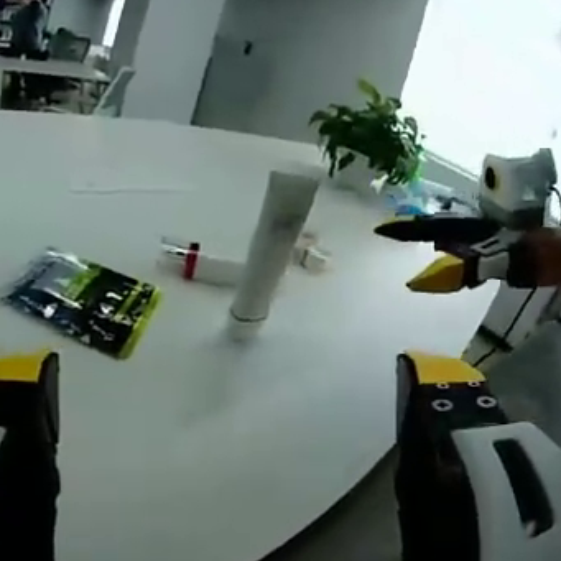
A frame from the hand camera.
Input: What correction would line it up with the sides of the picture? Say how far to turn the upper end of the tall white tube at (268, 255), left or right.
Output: Turn it 20° left.
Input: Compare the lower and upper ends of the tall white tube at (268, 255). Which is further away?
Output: The lower end.
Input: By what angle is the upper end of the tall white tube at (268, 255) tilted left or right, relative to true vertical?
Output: 1° left.
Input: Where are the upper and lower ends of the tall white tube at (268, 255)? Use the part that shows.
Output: (297, 172) and (238, 338)
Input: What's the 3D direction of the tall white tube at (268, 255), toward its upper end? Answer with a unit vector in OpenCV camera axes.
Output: [0.31, -0.81, -0.49]
